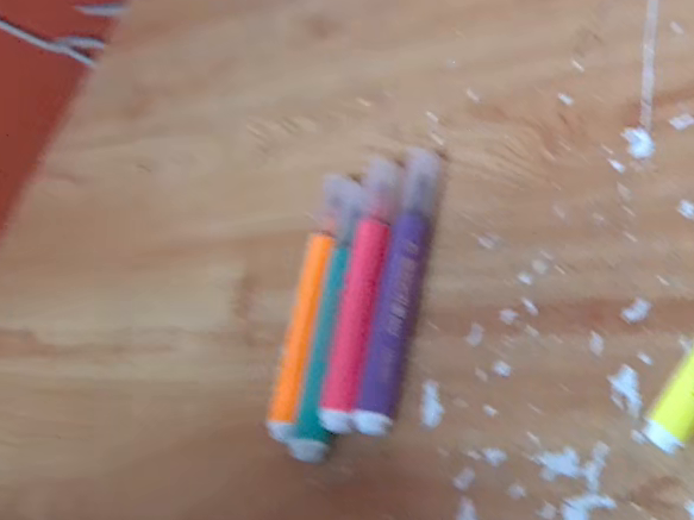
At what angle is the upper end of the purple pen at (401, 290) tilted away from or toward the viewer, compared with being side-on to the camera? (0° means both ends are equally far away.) 26° away from the viewer.
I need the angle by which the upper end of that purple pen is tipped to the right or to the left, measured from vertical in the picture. 12° to the right.
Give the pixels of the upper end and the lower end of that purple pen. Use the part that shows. (430, 151) and (370, 434)
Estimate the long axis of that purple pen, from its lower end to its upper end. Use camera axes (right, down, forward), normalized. [0.22, -0.87, 0.44]
